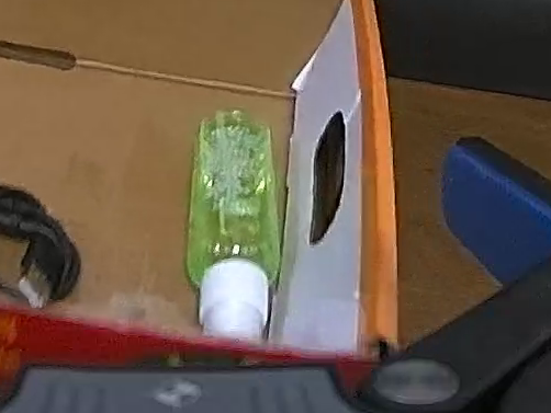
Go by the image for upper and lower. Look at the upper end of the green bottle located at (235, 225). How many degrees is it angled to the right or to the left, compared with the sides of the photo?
2° to the right
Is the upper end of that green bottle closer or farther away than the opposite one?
farther away
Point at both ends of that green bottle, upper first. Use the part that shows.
(237, 110) and (231, 340)
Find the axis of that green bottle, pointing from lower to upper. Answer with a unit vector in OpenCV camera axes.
(-0.02, -0.70, 0.71)
